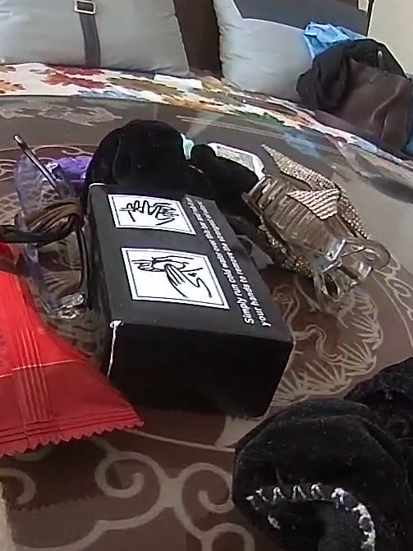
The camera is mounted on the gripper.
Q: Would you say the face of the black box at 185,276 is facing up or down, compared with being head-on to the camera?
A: up
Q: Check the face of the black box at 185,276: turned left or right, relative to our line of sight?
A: right
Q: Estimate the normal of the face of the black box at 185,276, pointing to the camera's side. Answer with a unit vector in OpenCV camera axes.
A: x=0.26, y=-0.83, z=-0.50
